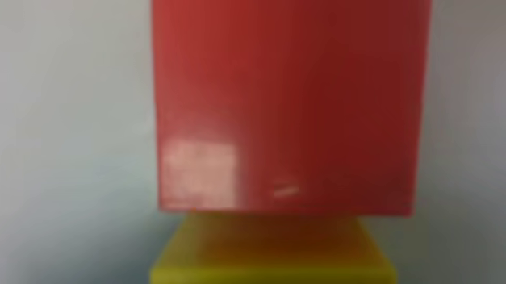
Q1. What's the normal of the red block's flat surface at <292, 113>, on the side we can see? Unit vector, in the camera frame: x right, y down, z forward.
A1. x=-0.06, y=0.04, z=-1.00

